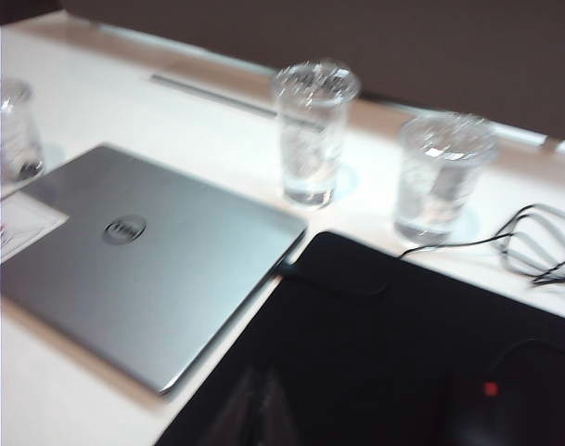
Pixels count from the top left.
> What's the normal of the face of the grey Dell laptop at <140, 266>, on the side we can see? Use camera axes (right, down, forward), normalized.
[0.00, -0.74, -0.67]
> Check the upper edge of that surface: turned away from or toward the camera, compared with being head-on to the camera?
away
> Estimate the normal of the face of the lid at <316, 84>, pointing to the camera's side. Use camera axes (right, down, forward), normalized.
[-0.04, -0.67, -0.74]
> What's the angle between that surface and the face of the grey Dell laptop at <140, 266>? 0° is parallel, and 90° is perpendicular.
6°
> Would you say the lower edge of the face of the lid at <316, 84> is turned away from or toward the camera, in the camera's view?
toward
